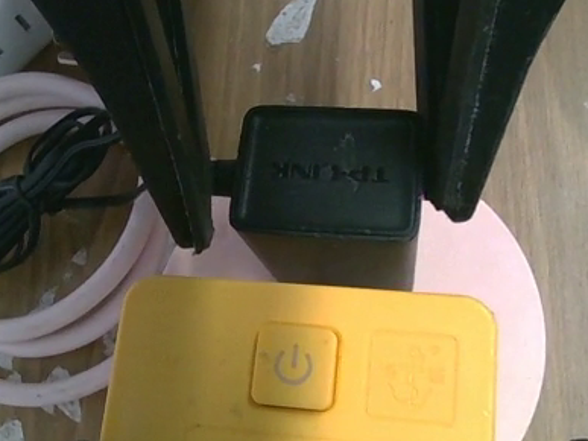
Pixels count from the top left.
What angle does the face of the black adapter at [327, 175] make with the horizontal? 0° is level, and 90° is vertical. 1 deg.
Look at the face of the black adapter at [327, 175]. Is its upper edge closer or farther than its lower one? Farther.
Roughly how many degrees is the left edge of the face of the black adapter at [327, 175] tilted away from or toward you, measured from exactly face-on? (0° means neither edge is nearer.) 5 deg away.
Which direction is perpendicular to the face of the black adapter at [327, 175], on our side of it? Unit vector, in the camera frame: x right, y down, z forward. x=-0.14, y=-0.32, z=-0.94
